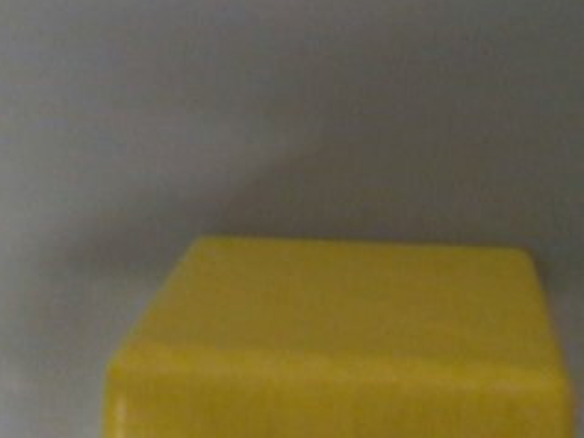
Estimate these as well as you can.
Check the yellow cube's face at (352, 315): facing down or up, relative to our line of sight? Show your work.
Normal (right, down, forward): [0.02, -0.96, -0.28]
Result: up
